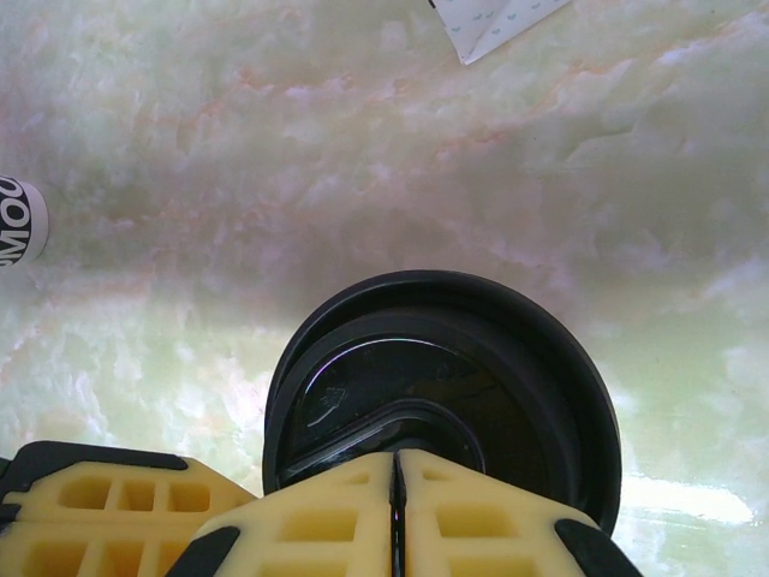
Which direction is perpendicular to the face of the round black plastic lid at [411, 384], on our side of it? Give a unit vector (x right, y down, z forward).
x=-0.30, y=0.04, z=-0.95

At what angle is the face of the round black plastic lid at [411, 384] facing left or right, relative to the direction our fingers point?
18° left

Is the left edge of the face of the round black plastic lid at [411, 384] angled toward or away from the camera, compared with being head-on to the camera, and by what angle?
15° away

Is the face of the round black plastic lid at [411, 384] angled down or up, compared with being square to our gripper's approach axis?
up

